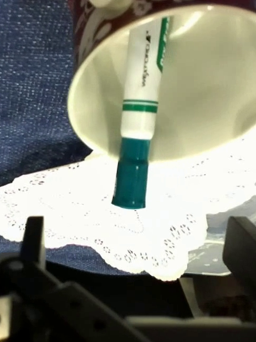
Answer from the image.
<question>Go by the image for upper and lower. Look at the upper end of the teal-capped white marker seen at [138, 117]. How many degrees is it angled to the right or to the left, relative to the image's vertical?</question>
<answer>7° to the right.</answer>
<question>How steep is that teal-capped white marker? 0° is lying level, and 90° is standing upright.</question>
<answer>46°.</answer>
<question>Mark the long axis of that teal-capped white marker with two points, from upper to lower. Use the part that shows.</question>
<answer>[150, 17] and [127, 208]</answer>
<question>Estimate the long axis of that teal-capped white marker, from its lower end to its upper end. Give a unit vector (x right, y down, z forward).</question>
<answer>x=0.11, y=-0.98, z=-0.16</answer>
